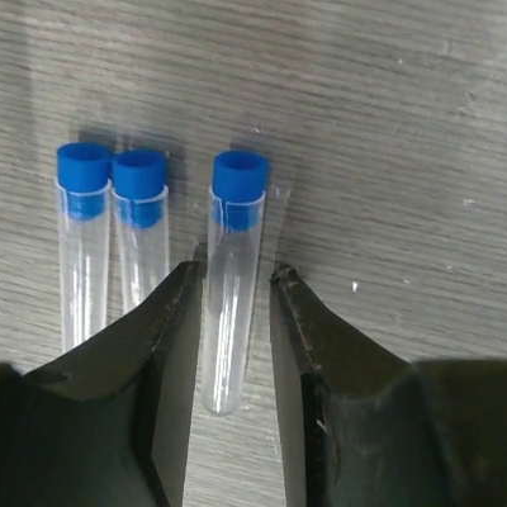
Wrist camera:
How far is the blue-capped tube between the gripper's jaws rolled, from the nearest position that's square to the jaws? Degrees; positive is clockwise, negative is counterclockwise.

5

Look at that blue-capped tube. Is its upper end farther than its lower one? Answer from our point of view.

No

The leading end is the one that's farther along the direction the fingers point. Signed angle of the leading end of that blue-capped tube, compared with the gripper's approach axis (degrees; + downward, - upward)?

-75

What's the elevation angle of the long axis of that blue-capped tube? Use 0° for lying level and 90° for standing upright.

6 degrees

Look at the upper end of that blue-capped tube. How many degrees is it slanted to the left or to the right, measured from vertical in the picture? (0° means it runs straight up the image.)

5 degrees right

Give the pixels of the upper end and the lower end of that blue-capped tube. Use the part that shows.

x=242, y=151 and x=219, y=414

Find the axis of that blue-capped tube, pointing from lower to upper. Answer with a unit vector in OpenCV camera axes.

(0.09, -0.77, -0.63)

